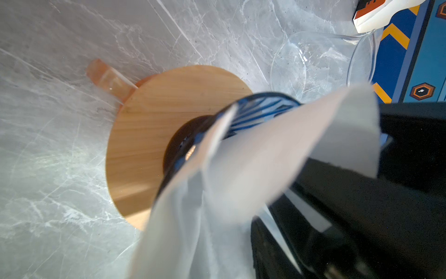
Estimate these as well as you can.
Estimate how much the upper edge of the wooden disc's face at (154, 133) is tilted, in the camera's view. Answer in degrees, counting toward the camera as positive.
15
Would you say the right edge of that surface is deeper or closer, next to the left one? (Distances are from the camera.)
deeper
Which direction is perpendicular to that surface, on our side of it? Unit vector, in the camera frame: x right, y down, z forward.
[0.54, 0.28, -0.79]
